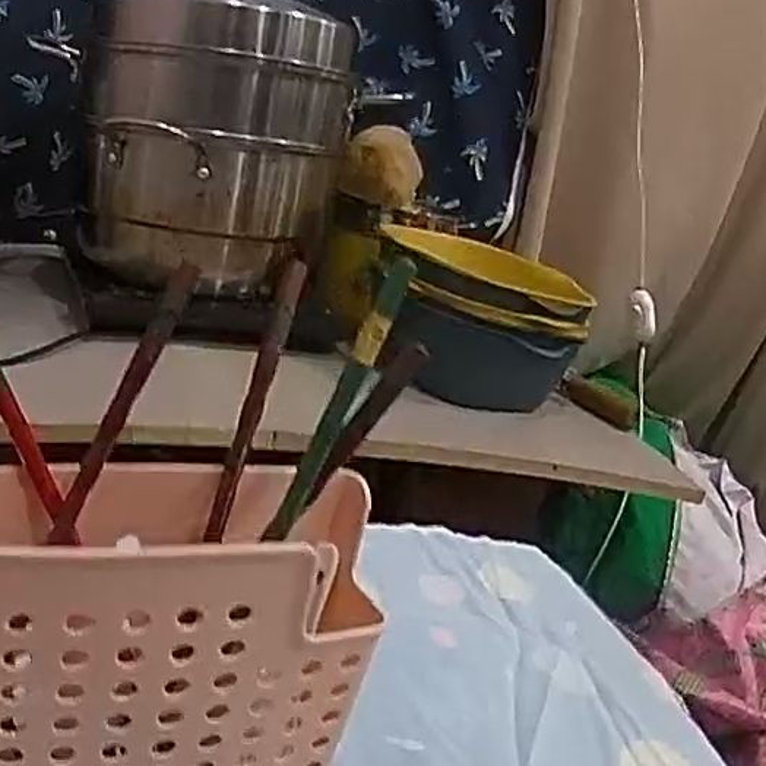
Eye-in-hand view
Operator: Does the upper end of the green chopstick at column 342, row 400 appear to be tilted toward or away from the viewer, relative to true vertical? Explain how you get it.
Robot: Ends: upper column 409, row 256; lower column 273, row 546
Axis, lower to upper (right, down, forward): x=0.43, y=-0.90, z=-0.02
Up: x=0.26, y=-0.92, z=-0.30
Result: away
